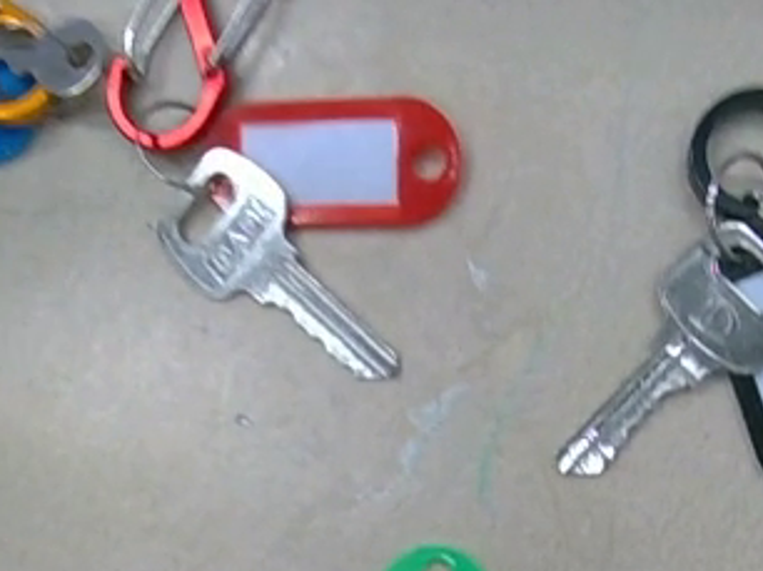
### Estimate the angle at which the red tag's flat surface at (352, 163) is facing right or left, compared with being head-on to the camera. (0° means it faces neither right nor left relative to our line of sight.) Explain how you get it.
Normal (right, down, forward): (-0.16, -0.14, -0.98)
Result: left by 11°

